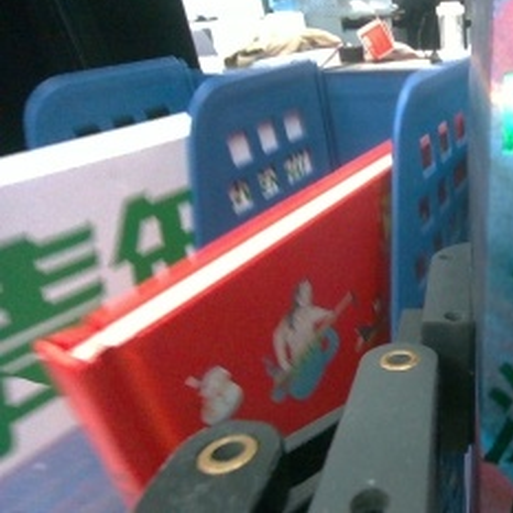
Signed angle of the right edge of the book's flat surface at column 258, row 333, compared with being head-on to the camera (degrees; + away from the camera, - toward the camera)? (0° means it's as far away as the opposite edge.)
49
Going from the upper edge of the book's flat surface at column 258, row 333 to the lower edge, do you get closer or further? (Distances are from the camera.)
Further
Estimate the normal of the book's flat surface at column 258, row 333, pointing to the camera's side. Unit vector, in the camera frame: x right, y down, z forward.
x=0.72, y=0.16, z=-0.67
